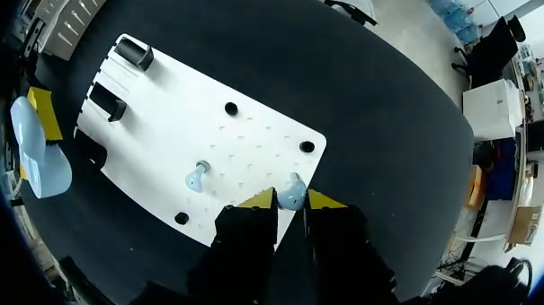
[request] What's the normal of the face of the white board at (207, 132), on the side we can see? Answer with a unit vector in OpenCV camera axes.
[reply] (0.12, 0.01, -0.99)
